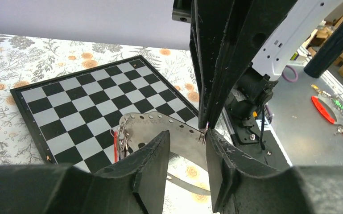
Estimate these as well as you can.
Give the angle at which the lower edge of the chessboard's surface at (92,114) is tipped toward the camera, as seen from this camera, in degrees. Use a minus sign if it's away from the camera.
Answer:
40
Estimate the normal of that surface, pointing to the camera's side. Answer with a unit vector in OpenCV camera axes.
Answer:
[0.15, -0.66, -0.74]
